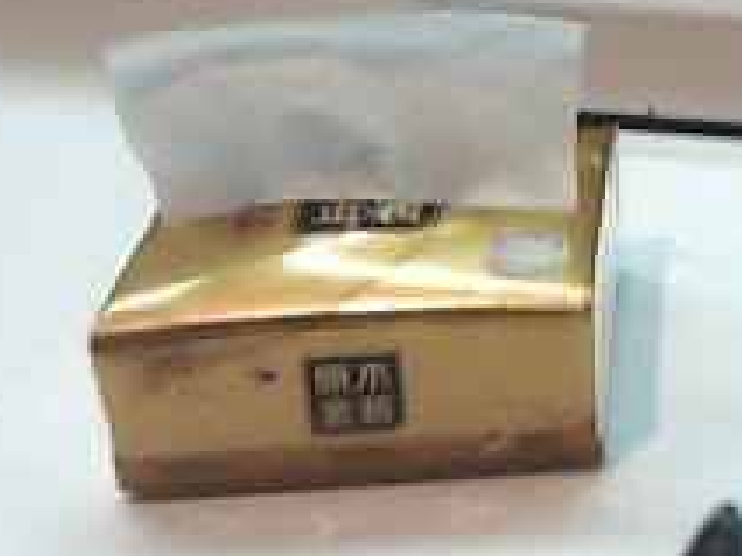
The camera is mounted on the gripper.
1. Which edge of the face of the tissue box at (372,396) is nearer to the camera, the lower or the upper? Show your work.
Normal (right, down, forward): x=-0.16, y=0.56, z=-0.81
Result: upper
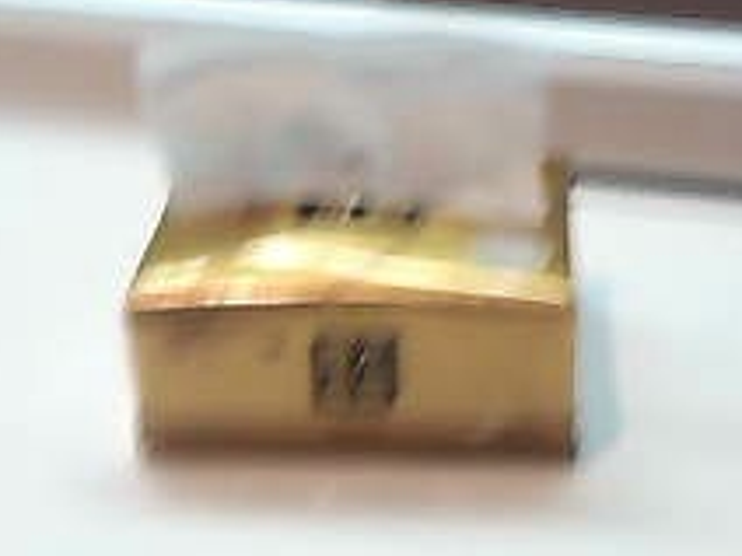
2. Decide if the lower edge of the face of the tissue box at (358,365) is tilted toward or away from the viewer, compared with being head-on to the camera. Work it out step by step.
Normal (right, down, forward): x=-0.06, y=0.48, z=-0.87
Result: away
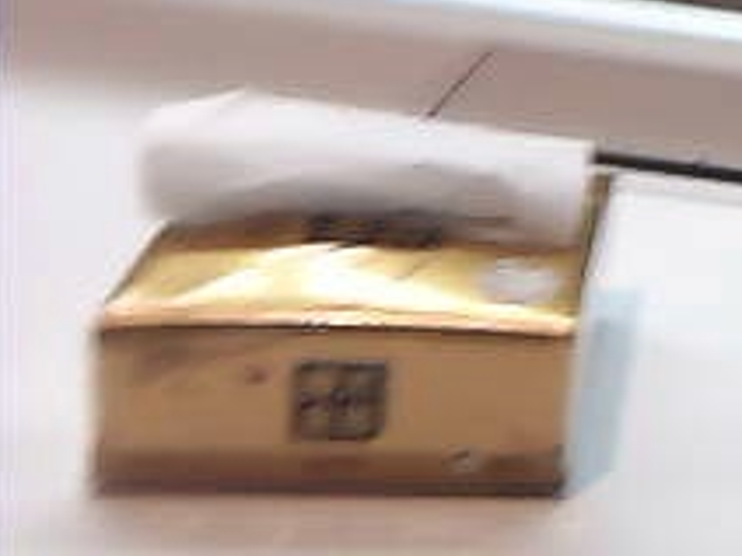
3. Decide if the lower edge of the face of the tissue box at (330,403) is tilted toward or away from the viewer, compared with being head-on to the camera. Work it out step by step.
Normal (right, down, forward): x=-0.14, y=0.50, z=-0.85
Result: away
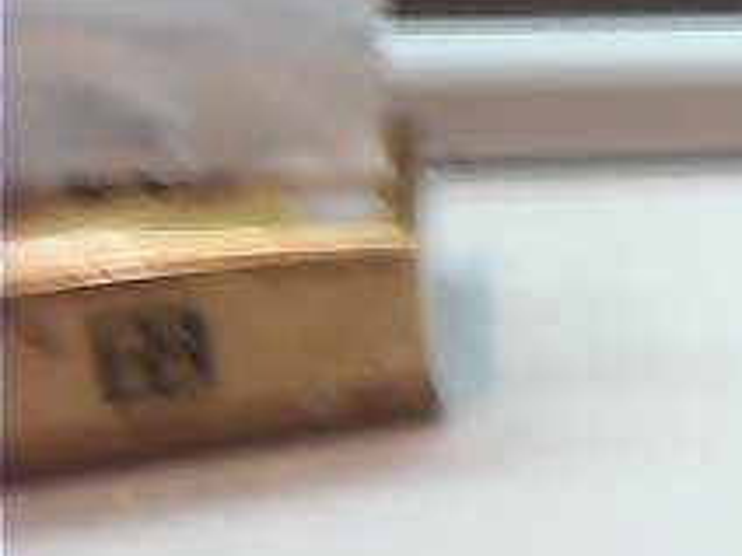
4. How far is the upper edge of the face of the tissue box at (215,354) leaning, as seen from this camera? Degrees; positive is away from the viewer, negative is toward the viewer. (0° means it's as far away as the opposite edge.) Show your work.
Normal (right, down, forward): x=-0.02, y=0.40, z=-0.92
Result: -26
